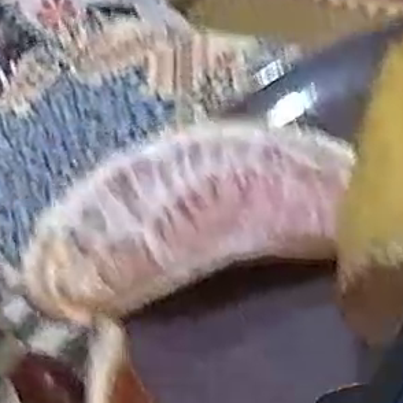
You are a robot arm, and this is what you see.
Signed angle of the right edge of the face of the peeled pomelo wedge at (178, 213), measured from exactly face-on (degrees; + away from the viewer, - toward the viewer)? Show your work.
Normal (right, down, forward): x=-0.16, y=-0.45, z=-0.88
Result: -12

